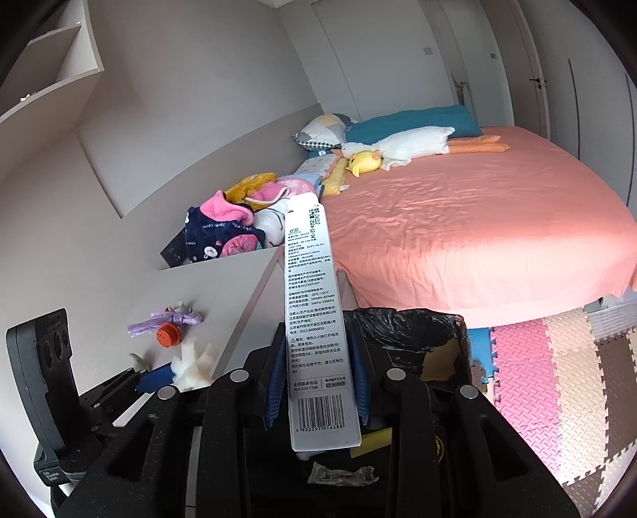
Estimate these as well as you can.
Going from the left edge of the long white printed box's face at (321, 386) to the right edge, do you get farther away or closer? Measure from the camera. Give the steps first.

Normal (right, down, forward): x=-0.18, y=-0.55, z=-0.82
Result: closer

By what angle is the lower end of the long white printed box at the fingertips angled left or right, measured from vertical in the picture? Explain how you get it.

Ends: lower (328, 450); upper (301, 194)
Result: 6 degrees right

